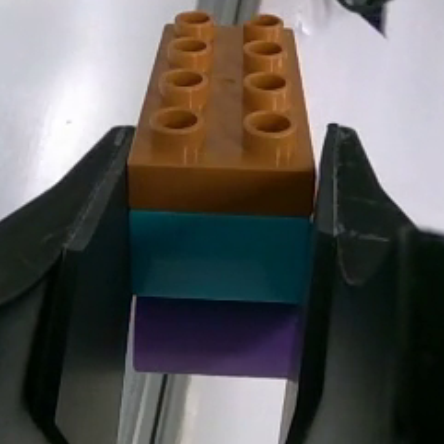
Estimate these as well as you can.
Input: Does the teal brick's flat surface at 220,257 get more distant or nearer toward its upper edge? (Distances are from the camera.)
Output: Nearer.
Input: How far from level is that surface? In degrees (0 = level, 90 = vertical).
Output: 54 degrees.
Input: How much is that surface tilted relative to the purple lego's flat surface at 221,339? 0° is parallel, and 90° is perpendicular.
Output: 6 degrees.
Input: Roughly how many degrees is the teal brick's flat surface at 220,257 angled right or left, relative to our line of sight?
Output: 1 degree right.
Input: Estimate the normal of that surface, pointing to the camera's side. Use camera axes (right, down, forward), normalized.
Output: [0.01, 0.56, -0.83]
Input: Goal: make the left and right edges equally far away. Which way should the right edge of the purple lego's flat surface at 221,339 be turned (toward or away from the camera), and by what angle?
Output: Turn it 3 degrees toward the camera.
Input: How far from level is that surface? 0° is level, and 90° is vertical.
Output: 48 degrees.
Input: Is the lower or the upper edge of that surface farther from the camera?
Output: Lower.
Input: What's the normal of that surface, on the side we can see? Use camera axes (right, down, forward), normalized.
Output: [0.05, 0.47, -0.88]
